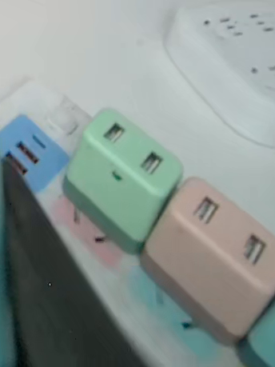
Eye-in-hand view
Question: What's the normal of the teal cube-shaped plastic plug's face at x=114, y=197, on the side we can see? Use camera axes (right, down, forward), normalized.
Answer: [-0.50, 0.54, -0.68]

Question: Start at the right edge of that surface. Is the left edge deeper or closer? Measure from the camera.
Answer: Deeper

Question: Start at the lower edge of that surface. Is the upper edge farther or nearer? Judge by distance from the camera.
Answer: Nearer

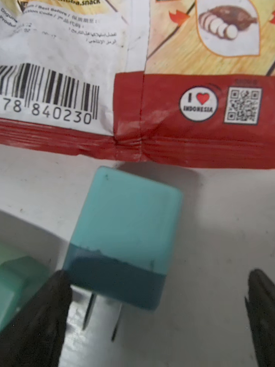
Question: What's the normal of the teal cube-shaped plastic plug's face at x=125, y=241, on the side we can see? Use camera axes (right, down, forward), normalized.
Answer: [-0.11, -0.11, -0.99]

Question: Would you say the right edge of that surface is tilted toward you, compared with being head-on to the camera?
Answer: Yes

